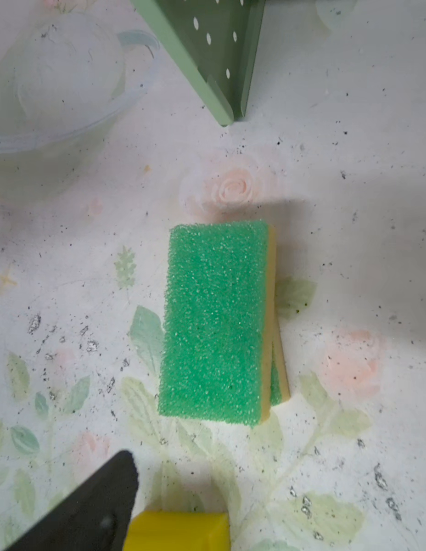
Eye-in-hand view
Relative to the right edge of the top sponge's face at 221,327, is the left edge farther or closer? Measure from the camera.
farther
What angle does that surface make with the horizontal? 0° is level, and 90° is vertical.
1°
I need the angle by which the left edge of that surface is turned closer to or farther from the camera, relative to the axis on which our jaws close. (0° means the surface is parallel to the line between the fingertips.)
16° farther
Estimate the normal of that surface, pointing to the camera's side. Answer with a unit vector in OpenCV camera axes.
[-0.48, -0.17, -0.86]
